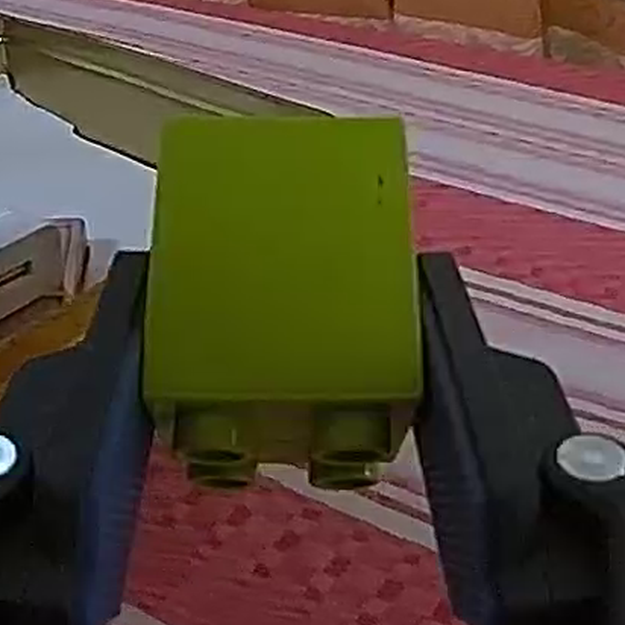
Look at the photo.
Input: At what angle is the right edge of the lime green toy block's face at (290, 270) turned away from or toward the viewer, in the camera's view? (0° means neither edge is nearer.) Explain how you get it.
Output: Normal (right, down, forward): (0.03, -0.34, -0.94)
Result: 0°
